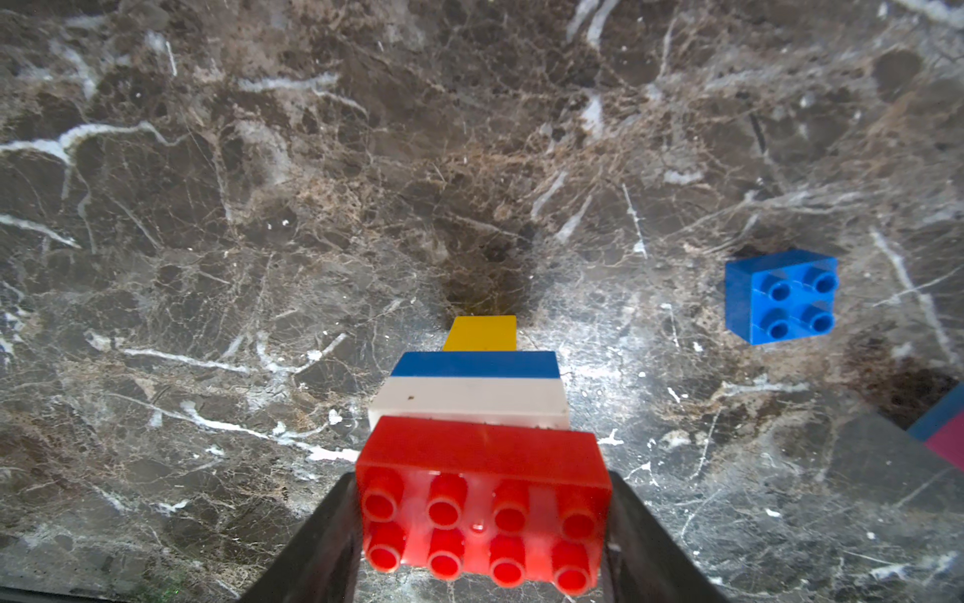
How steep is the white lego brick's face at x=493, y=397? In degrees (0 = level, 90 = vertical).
88 deg

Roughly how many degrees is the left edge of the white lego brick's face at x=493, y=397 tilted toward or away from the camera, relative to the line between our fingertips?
toward by 2 deg

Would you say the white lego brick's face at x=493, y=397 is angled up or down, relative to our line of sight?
up

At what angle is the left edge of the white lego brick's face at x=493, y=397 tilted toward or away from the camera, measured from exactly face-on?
toward by 5 deg

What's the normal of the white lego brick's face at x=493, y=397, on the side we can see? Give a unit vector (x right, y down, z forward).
(0.03, -0.94, -0.35)

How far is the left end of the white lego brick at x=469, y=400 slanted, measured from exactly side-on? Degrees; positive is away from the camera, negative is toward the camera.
3

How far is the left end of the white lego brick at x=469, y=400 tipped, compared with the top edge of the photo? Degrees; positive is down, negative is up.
-2

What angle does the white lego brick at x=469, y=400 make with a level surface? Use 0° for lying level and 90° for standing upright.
3 deg

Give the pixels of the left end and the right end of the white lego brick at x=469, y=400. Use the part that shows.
x=370, y=396 and x=568, y=404

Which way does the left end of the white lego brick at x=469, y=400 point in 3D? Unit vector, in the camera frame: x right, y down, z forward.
(-1.00, -0.03, 0.02)

